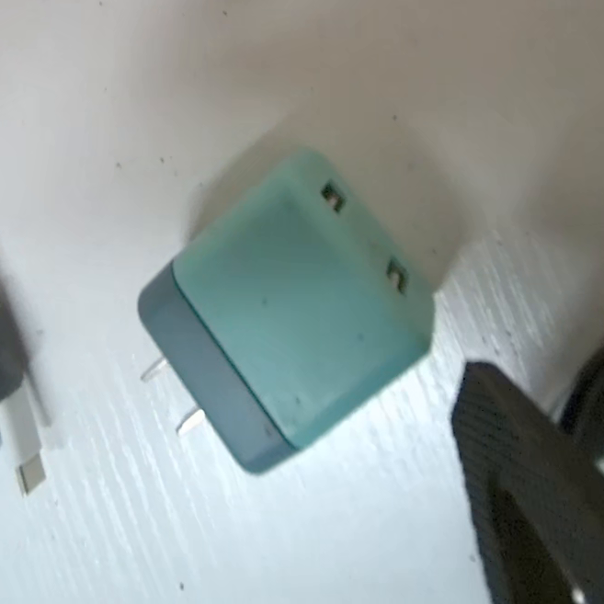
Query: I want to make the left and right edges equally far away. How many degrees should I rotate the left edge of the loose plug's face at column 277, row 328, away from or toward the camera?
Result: turn it toward the camera by 15 degrees
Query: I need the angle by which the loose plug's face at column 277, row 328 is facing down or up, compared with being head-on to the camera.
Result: down by 21 degrees
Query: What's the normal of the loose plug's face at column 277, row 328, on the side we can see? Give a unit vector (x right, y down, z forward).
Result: [-0.21, 0.32, -0.92]
